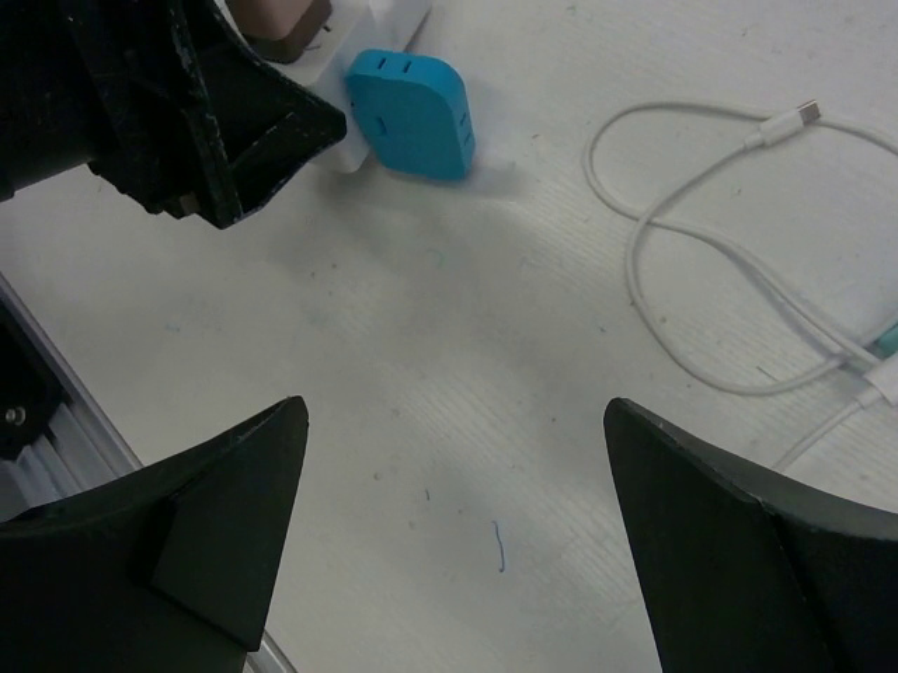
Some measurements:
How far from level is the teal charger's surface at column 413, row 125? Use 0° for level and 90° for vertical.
71 degrees
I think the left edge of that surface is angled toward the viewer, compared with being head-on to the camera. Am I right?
no
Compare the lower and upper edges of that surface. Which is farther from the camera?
lower
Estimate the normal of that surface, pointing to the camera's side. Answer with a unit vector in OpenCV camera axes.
(-0.36, 0.87, -0.33)
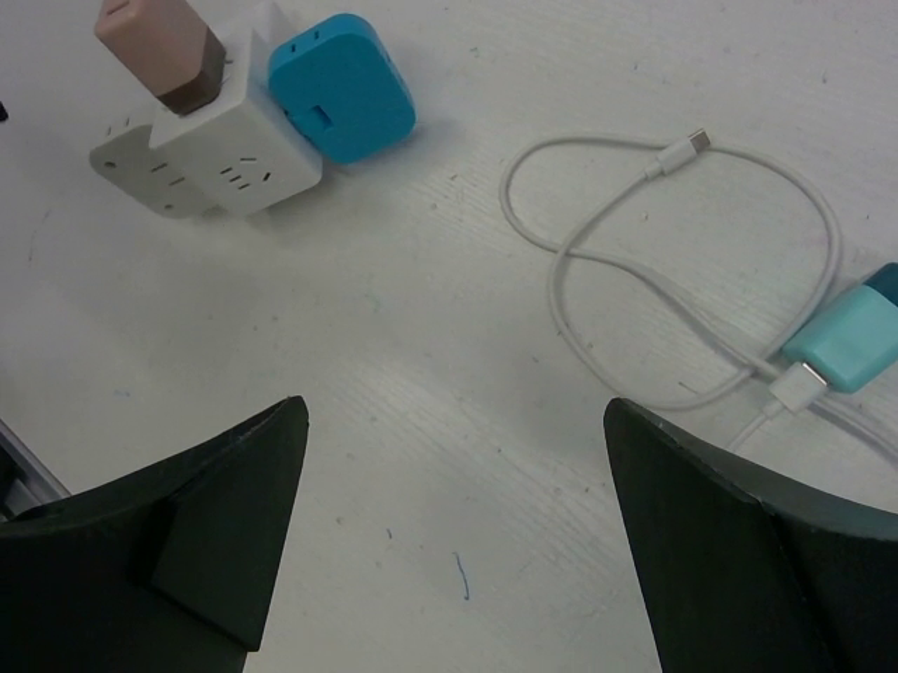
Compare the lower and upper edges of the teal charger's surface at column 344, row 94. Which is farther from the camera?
lower
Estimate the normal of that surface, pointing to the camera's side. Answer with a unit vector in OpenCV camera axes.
(0.16, 0.86, -0.49)
